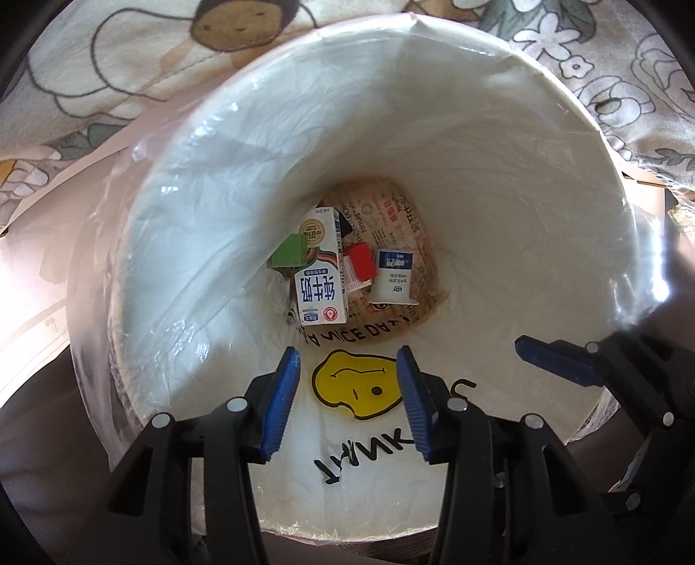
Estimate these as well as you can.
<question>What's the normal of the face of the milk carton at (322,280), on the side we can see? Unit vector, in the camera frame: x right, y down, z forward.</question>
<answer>(0.06, 0.13, -0.99)</answer>
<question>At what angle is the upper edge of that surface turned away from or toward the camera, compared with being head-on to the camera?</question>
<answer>7 deg toward</answer>
